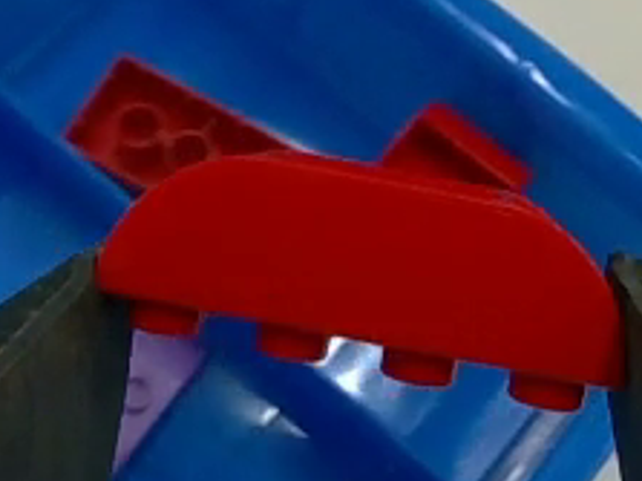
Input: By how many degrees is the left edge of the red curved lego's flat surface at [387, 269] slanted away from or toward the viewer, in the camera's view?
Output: 4 degrees away.
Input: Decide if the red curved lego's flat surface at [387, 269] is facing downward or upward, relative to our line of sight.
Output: Down.
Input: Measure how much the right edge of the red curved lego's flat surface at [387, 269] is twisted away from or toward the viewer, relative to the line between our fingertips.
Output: 2 degrees toward.
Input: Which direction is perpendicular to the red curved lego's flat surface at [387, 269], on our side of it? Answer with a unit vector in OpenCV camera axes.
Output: [-0.12, 0.14, -0.98]
